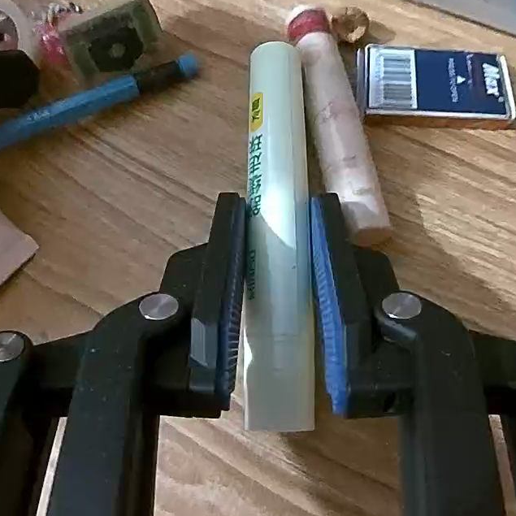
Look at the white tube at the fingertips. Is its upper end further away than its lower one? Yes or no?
Yes.
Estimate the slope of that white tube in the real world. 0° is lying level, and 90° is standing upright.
1 deg.
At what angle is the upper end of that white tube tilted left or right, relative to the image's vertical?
0 deg.
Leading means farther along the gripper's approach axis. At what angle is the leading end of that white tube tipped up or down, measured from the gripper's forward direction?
Up by 38 deg.
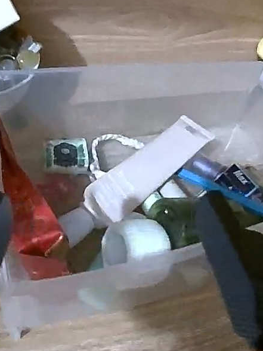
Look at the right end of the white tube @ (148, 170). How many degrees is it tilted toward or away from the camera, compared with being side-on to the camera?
Away by 32 deg.
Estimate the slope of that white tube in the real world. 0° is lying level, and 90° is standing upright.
8 deg.
